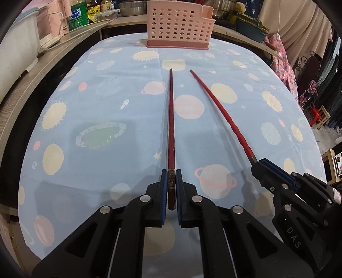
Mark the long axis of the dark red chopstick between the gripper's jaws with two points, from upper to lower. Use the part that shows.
171,68 and 171,210
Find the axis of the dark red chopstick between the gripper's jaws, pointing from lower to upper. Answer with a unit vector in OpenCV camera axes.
x=0.00, y=-0.84, z=0.55
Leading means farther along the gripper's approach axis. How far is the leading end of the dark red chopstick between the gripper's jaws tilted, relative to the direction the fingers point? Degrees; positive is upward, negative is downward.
41
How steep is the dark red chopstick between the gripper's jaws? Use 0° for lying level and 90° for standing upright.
4 degrees
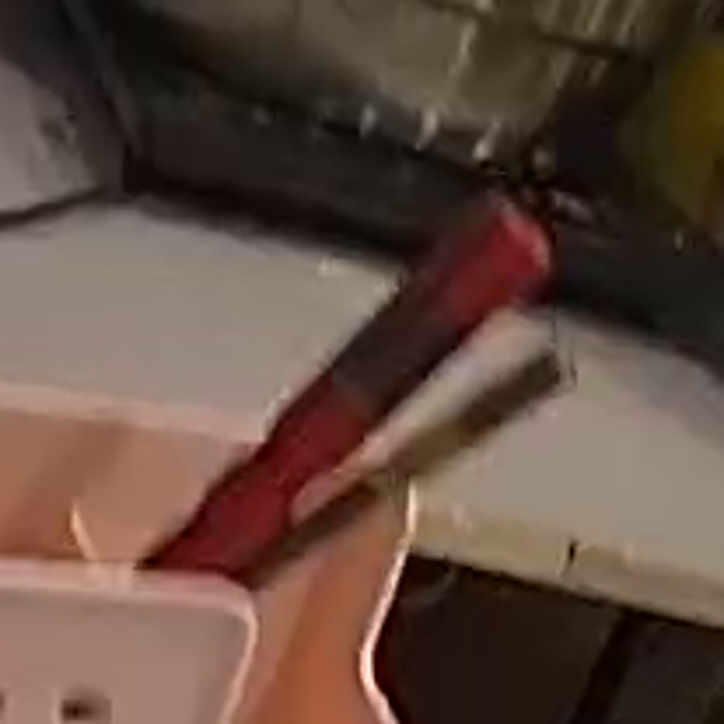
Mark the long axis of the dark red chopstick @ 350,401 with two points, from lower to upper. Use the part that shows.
169,589 and 528,214
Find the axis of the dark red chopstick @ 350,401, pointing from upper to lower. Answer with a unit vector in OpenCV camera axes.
x=-0.67, y=0.71, z=0.23
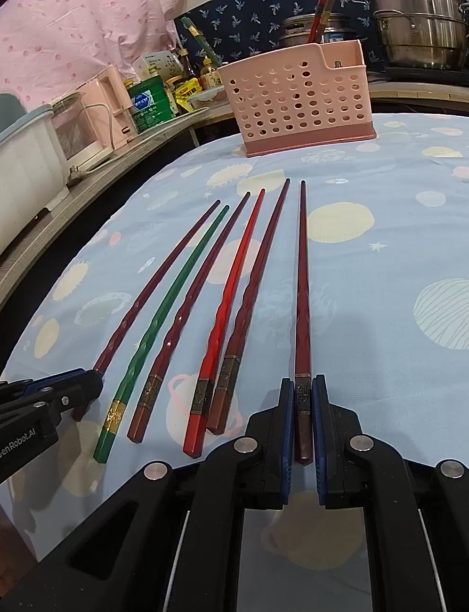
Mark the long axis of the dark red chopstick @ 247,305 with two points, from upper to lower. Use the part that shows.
288,179 and 213,433
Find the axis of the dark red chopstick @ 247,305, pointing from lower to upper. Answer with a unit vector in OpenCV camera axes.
x=0.25, y=-0.76, z=0.60
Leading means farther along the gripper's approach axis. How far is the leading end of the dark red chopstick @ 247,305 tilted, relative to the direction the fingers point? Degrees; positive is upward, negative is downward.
37
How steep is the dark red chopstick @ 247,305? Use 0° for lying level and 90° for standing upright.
0 degrees
